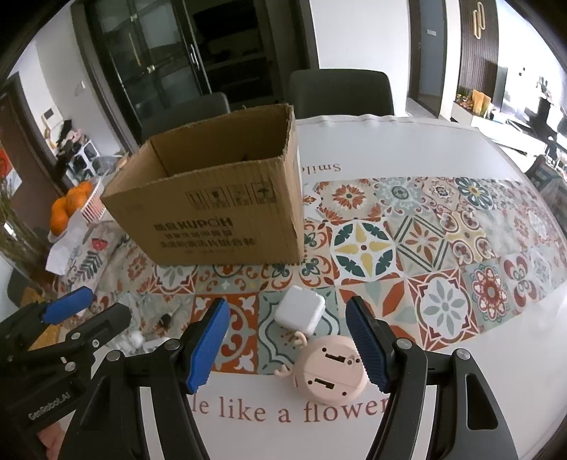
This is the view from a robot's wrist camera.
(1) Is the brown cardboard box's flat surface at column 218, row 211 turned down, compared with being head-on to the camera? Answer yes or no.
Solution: Yes
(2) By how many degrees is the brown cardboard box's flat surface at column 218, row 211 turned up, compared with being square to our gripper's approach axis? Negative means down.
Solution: -40
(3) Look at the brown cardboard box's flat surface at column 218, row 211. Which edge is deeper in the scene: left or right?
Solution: Left
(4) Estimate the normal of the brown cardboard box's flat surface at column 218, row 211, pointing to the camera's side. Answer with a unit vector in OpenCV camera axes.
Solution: (-0.07, 0.77, -0.63)
